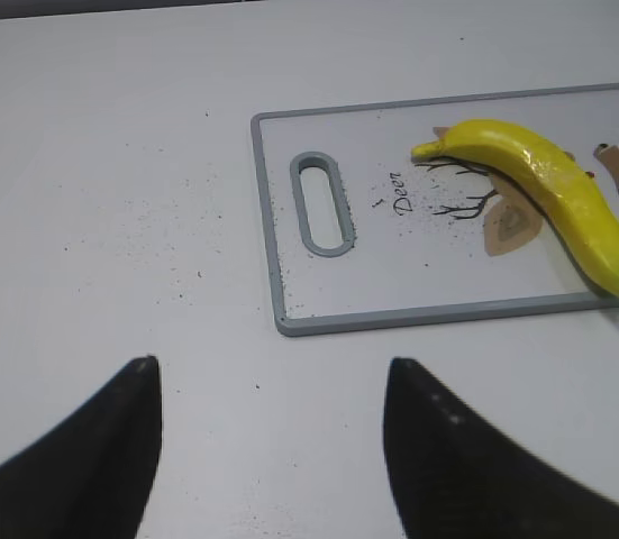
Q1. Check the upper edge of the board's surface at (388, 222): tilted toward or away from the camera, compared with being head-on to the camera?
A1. away

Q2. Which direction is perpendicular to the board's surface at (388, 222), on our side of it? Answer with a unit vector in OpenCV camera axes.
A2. x=0.04, y=-0.58, z=-0.82

